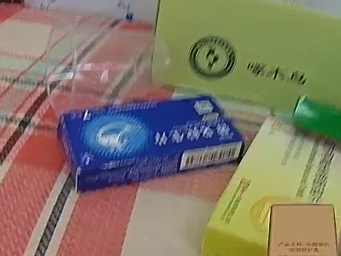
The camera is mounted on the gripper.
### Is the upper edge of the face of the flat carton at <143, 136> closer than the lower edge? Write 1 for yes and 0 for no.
0

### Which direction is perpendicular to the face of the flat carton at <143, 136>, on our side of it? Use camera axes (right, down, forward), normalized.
x=0.12, y=-0.80, z=-0.59

